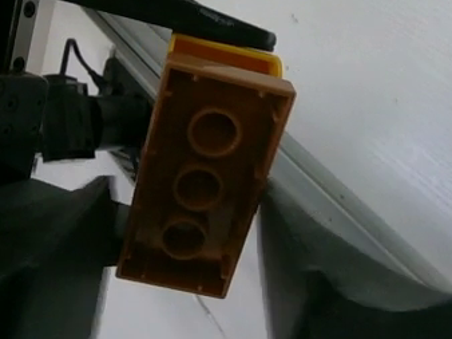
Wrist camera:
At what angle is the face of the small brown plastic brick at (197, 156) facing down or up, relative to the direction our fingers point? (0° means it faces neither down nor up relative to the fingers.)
26° up.

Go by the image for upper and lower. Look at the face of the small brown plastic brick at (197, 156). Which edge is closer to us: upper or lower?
The upper edge.

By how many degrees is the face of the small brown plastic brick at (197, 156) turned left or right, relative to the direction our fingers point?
1° left.

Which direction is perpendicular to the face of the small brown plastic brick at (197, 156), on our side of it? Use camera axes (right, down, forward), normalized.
[0.01, 0.48, -0.88]

